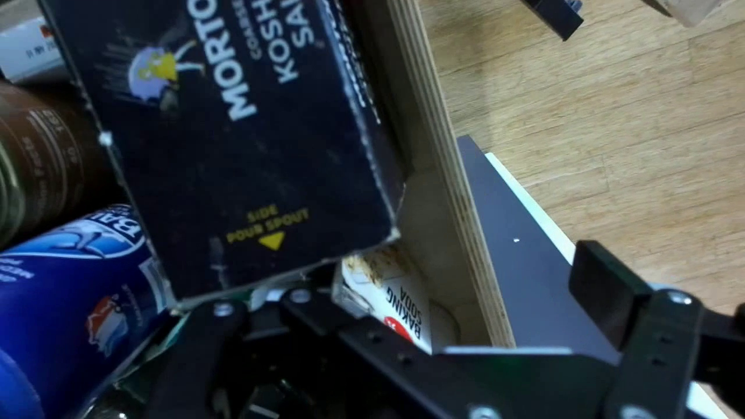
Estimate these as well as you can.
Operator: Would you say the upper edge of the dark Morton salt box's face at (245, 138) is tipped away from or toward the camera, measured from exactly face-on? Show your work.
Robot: Normal (right, down, forward): x=-0.06, y=0.29, z=-0.95
Result: toward
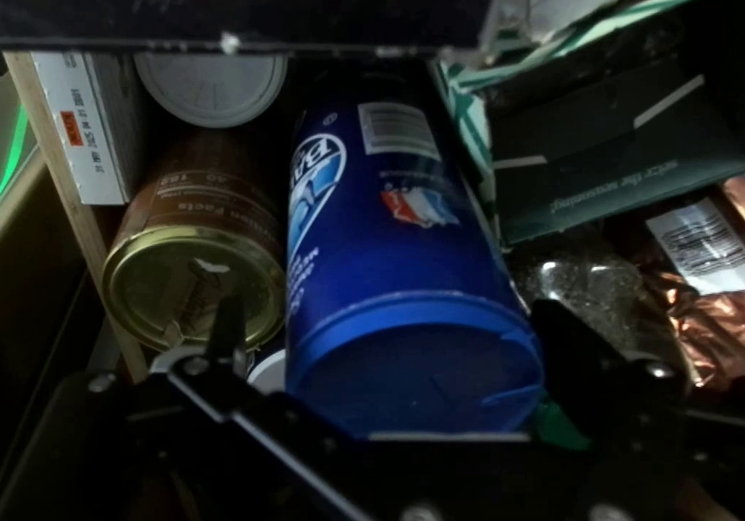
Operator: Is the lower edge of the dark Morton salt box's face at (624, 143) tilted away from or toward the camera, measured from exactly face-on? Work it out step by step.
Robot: Normal (right, down, forward): x=-0.22, y=-0.15, z=-0.96
Result: toward
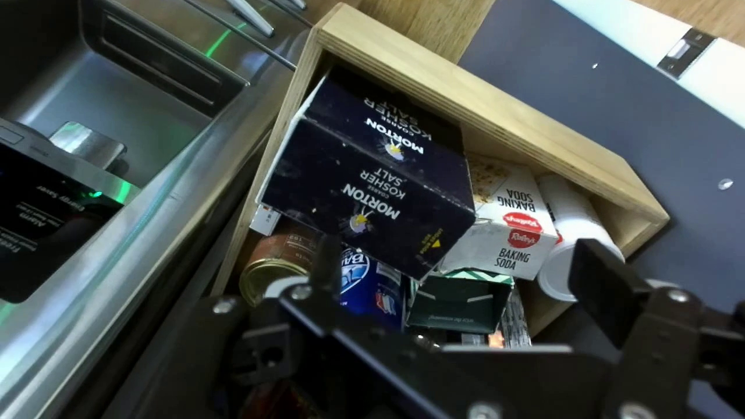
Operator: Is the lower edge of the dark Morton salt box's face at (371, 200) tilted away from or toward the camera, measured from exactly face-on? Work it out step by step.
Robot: Normal (right, down, forward): x=-0.09, y=0.53, z=-0.84
Result: away
